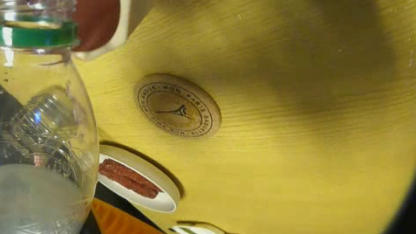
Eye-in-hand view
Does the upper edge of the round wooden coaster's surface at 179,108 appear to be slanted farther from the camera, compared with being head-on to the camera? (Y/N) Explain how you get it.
Normal (right, down, forward): x=-0.35, y=0.72, z=-0.60
Result: N

